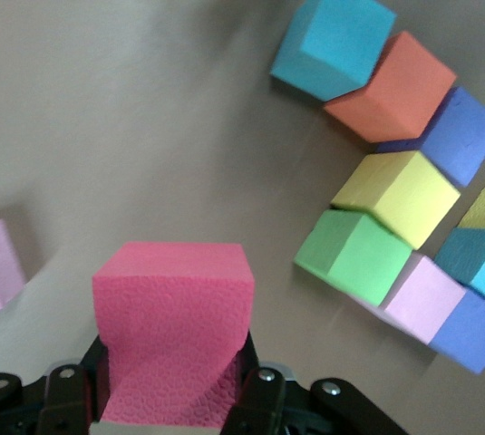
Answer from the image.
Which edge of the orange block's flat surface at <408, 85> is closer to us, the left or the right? The left edge.
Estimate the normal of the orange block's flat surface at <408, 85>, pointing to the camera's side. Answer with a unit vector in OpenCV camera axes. (0.30, 0.12, -0.95)
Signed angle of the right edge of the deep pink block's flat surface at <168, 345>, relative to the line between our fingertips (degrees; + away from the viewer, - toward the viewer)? -2
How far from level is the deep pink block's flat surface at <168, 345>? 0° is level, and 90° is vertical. 13 degrees.
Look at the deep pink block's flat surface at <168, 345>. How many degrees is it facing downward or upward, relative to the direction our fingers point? Downward by 6 degrees.
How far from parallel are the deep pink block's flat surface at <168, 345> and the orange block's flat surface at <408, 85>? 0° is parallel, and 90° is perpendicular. 13 degrees.
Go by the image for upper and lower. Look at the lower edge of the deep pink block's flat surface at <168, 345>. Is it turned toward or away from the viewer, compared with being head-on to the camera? Away from the viewer.
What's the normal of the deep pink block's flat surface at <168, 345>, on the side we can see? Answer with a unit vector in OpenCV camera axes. (0.09, 0.18, -0.98)
